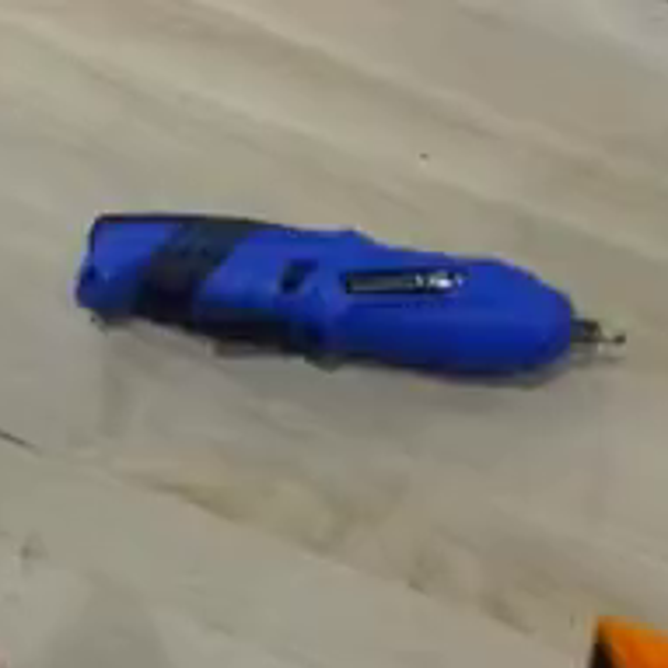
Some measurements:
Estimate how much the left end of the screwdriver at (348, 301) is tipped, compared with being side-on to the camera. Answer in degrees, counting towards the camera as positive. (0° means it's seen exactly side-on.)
1
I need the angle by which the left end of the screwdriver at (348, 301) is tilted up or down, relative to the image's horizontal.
9 degrees up
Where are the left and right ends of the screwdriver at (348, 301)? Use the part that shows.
(81, 257) and (619, 346)
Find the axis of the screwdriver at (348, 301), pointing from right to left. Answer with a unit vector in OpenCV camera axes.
(-0.99, -0.17, 0.00)
